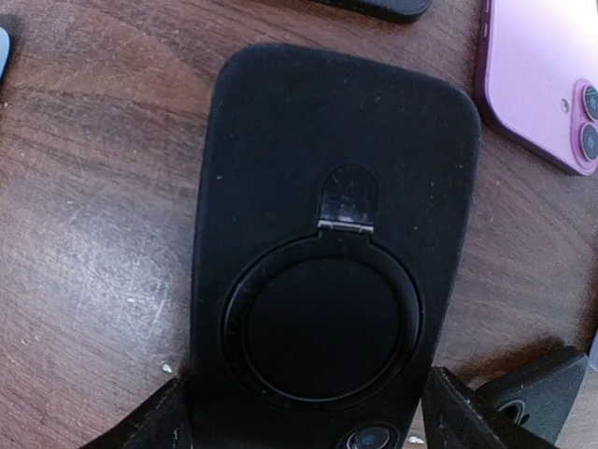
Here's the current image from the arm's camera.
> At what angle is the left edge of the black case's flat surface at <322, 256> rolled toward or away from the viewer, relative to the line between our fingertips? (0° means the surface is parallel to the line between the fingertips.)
Toward the viewer by 7°.
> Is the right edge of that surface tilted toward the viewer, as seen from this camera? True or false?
False.
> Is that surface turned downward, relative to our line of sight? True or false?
True.
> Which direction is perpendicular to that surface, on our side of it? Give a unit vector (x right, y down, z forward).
[0.09, 0.12, -0.99]
